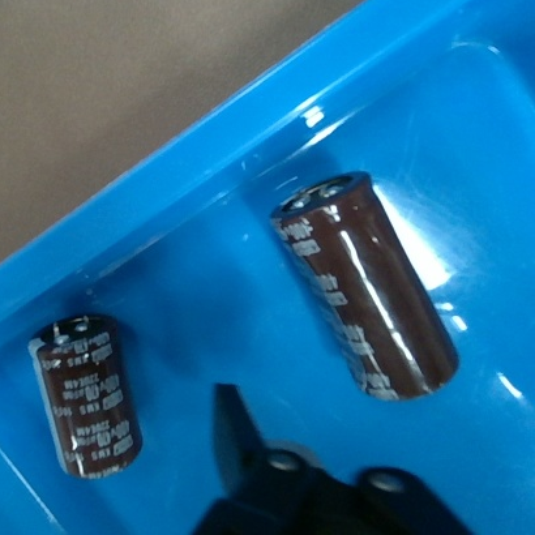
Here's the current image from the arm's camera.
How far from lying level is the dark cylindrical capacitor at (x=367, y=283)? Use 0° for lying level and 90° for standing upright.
2°
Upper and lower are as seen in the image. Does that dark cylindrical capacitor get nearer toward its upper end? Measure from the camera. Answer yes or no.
yes
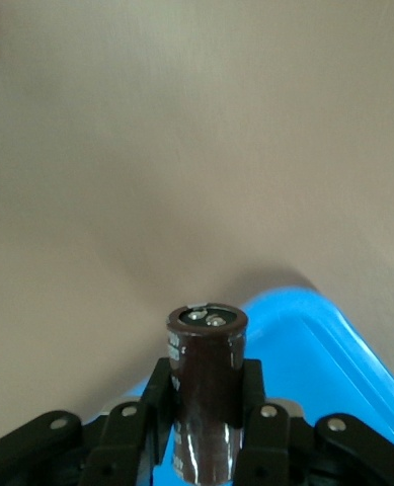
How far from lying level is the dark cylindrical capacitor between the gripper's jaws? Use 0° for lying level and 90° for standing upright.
3°
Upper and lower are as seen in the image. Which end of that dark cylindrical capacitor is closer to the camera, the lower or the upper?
the upper end
